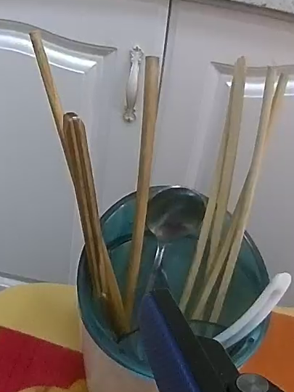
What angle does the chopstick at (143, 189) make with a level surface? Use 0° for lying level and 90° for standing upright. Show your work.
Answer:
Ends: lower (126, 322); upper (153, 56)
Axis, upper to lower (right, down, forward): (-0.11, 0.98, 0.15)
Up: (0.15, -0.78, -0.61)
Result: 61 degrees
